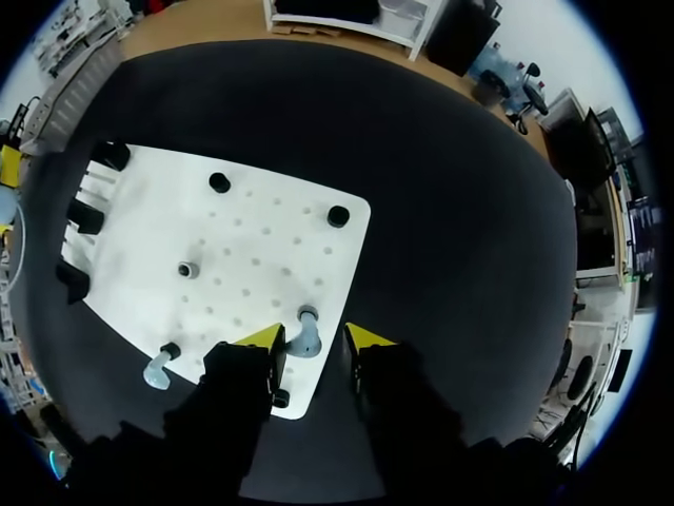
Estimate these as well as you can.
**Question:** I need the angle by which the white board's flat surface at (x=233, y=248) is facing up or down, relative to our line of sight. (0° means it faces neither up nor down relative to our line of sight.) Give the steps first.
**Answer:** Normal (right, down, forward): x=0.14, y=-0.10, z=-0.99
Result: up by 8°

